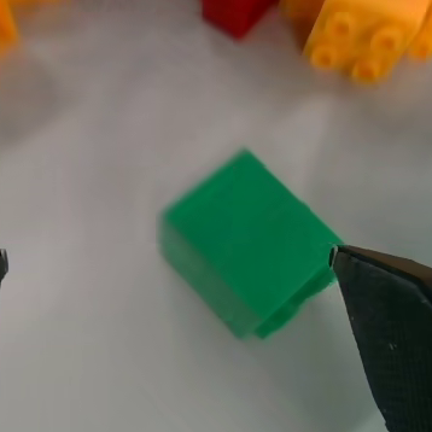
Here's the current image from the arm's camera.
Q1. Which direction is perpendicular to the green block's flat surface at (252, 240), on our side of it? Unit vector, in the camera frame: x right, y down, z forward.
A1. [0.08, -0.36, -0.93]

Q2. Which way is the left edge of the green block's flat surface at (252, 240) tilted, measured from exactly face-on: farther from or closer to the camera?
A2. Closer

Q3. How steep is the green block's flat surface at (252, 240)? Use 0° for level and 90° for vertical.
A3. 4 degrees

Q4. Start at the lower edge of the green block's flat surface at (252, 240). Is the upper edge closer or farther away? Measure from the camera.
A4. Farther away

